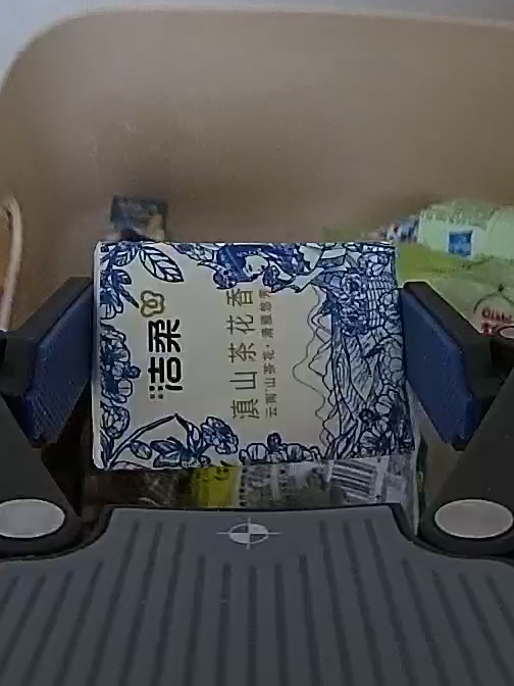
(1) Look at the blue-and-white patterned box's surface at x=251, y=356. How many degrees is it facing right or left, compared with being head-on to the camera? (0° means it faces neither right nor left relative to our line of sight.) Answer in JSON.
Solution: {"direction": "right", "degrees": 5}
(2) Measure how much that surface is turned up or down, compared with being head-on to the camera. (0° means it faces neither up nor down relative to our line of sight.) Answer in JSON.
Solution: {"direction": "up", "degrees": 6}
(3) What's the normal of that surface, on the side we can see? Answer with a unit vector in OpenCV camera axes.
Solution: [0.10, -0.12, -0.99]
